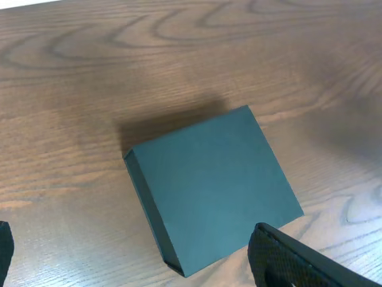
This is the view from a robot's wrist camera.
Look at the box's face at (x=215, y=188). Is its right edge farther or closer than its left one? farther
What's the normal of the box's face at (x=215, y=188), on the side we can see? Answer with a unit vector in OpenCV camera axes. x=0.38, y=-0.26, z=-0.89
